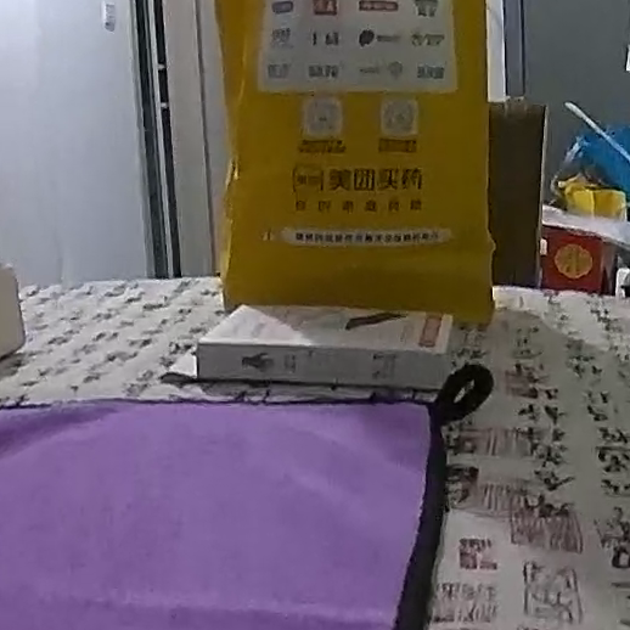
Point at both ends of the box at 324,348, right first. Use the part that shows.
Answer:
454,353 and 194,346
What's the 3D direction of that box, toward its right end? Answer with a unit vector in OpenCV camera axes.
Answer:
[0.99, 0.02, -0.17]
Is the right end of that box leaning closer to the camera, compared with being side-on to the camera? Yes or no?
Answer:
yes
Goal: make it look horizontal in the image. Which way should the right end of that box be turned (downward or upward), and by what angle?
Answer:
turn it 2° up
